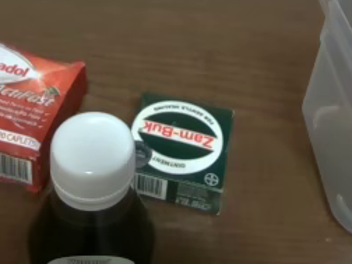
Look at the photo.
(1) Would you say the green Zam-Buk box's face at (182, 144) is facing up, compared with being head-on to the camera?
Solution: Yep
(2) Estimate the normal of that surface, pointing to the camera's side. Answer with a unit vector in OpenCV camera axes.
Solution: (0.12, -0.63, -0.77)
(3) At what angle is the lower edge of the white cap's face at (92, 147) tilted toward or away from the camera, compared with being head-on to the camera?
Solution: 37 degrees toward
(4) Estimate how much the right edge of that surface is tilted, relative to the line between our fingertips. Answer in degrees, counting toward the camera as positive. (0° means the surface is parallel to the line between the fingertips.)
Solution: -4
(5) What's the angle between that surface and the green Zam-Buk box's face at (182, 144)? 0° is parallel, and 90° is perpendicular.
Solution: 1 degree
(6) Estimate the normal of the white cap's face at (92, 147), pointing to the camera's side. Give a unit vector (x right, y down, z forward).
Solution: (0.11, -0.63, -0.77)
